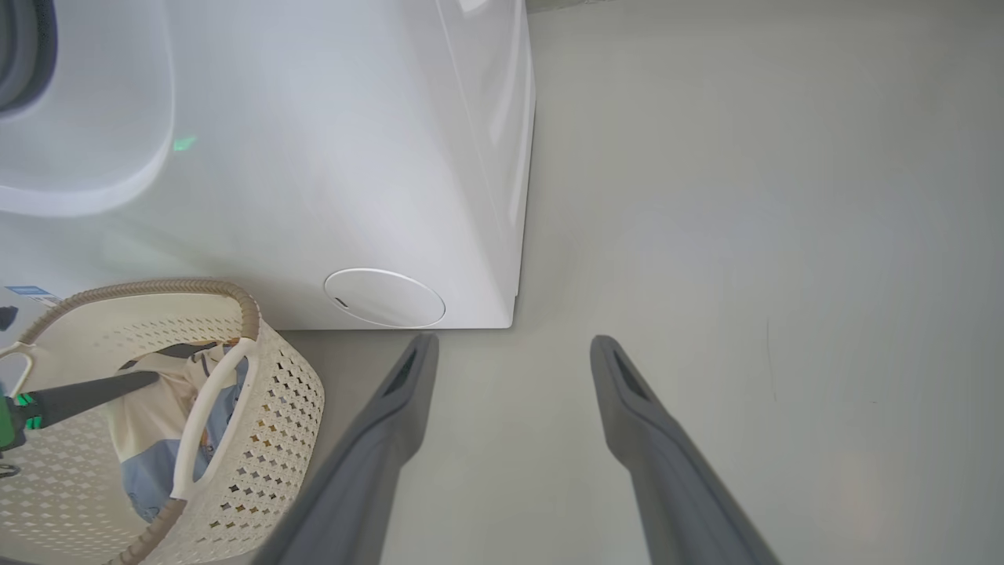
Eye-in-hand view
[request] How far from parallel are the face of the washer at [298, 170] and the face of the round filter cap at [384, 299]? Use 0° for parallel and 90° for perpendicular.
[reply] 1 degree
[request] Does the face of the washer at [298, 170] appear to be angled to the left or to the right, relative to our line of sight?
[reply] To the left
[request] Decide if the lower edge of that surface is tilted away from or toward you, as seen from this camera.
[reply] Away from me
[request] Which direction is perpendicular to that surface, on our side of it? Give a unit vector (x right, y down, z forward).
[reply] x=-0.09, y=0.83, z=-0.55
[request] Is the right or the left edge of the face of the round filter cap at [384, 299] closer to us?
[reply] The right edge
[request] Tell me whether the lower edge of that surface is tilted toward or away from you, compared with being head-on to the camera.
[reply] Away from me
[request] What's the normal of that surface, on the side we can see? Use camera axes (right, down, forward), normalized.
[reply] x=-0.09, y=0.83, z=-0.54
